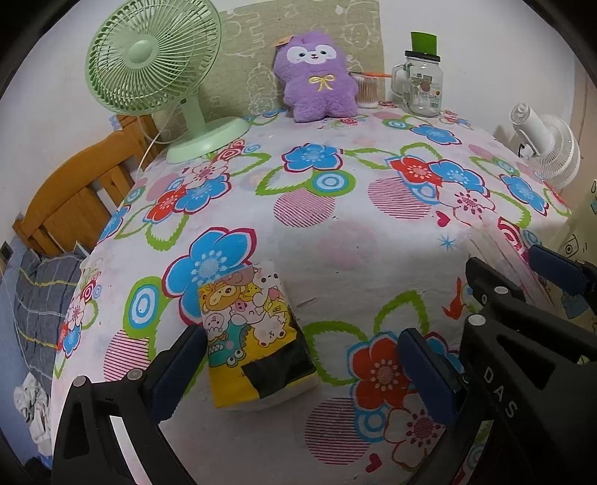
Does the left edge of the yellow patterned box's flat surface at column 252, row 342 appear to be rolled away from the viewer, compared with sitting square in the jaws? Yes
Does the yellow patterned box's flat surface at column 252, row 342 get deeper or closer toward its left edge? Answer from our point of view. Deeper
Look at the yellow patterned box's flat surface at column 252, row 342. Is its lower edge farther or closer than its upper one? Closer
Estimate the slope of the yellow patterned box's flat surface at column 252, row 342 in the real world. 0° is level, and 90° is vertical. 2 degrees
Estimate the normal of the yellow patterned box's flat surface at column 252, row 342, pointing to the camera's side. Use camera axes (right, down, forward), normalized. [-0.18, -0.66, -0.73]
